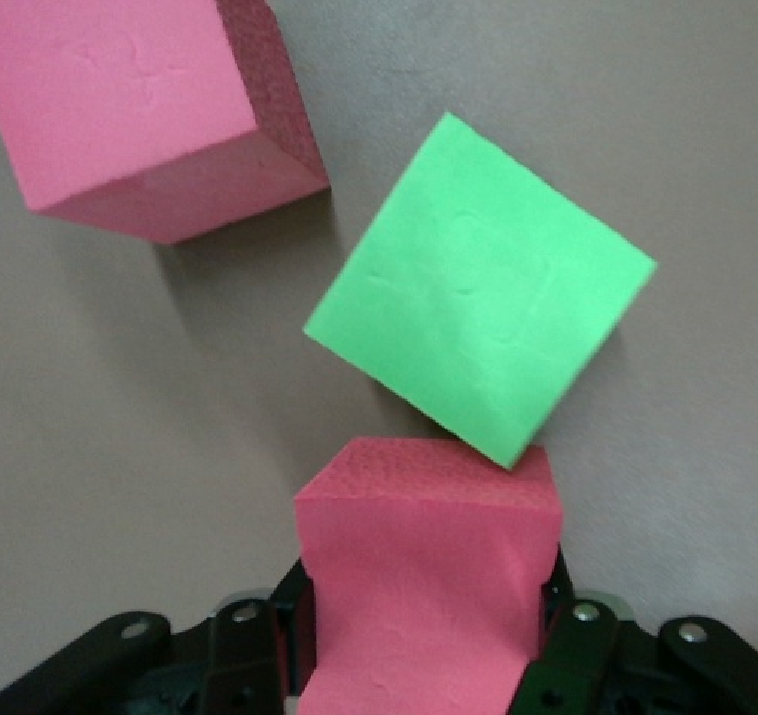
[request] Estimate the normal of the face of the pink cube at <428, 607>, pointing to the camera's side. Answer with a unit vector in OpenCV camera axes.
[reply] [-0.18, 0.11, -0.98]
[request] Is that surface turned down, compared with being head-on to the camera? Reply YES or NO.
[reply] YES
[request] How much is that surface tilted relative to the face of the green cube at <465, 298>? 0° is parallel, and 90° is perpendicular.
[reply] 1 degree.
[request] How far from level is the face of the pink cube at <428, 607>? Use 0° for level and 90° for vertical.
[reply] 1 degree.
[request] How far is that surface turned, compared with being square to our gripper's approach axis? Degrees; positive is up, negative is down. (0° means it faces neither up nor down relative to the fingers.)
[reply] -2
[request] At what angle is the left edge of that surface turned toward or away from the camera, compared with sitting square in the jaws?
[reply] Away by 1 degree.
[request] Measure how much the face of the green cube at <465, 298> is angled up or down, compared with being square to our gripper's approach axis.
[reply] Down by 1 degree.
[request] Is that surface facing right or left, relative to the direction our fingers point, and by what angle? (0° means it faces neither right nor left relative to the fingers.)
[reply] Left by 2 degrees.
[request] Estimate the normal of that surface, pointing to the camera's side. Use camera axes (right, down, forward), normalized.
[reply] [-0.18, 0.09, -0.98]
